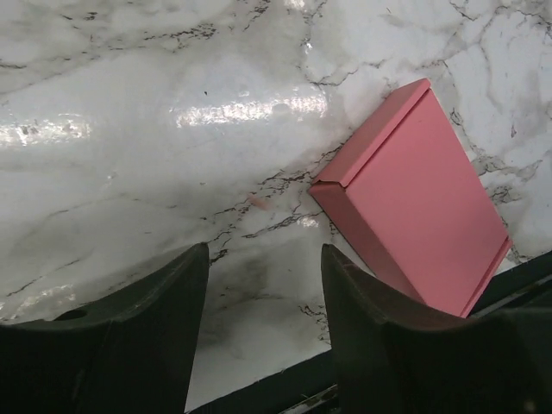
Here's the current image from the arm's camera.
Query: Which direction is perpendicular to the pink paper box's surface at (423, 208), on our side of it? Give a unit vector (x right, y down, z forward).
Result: x=0.45, y=0.06, z=-0.89
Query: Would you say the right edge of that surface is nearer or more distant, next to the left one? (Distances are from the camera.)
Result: More distant.
